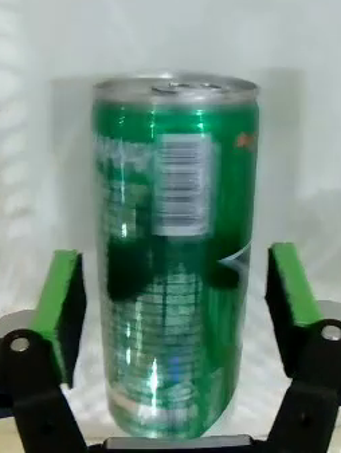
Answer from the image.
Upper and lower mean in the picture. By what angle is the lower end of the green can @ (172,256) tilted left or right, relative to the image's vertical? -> left by 1 degree
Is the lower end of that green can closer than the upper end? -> no
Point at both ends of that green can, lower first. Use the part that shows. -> (170,439) and (174,72)
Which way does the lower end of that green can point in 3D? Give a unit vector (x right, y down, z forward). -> x=-0.01, y=0.93, z=0.36
